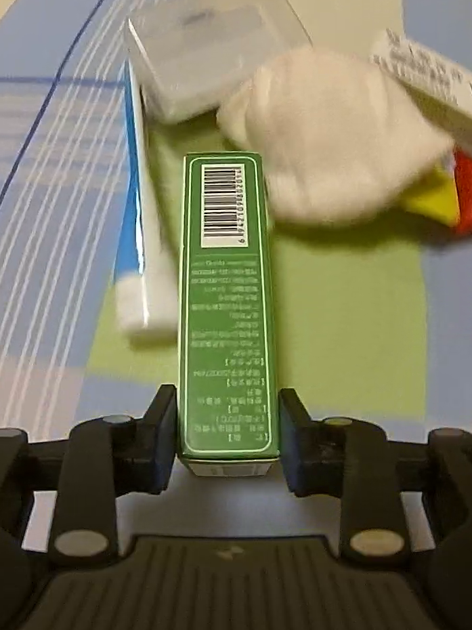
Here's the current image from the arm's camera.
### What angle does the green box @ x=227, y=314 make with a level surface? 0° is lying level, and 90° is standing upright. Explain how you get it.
Ends: upper x=221, y=152; lower x=233, y=476
Axis, lower to upper (right, down, forward): x=-0.04, y=-0.88, z=0.48
Up: x=0.02, y=-0.34, z=-0.94
Result: 9 degrees

